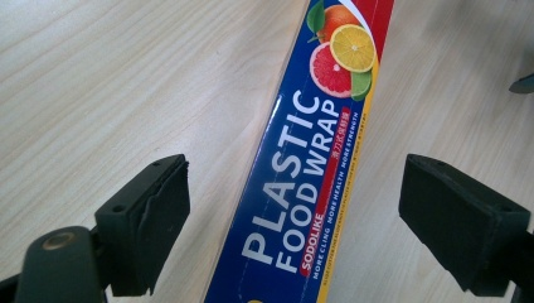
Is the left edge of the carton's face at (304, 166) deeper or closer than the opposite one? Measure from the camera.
Closer
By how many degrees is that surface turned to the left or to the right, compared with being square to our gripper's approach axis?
To the right by 11°
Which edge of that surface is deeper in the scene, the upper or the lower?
The upper edge
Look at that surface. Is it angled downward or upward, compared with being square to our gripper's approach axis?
Upward
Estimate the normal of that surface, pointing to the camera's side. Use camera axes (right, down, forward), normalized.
[0.17, -0.22, -0.96]
